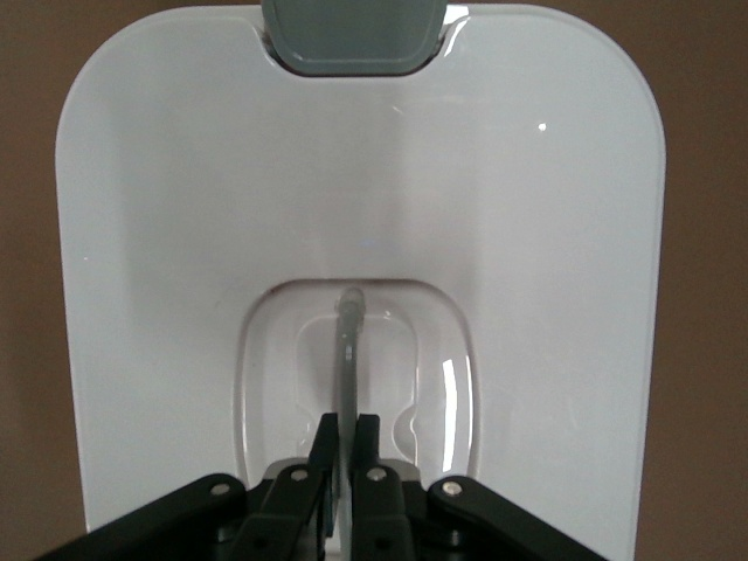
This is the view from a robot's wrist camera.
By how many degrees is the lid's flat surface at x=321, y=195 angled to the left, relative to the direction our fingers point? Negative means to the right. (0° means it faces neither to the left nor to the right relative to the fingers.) 2
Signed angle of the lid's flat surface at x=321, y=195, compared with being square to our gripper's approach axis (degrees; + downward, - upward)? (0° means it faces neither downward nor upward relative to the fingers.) 3
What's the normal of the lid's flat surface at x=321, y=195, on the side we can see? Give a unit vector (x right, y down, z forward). (-0.05, 0.13, -0.99)
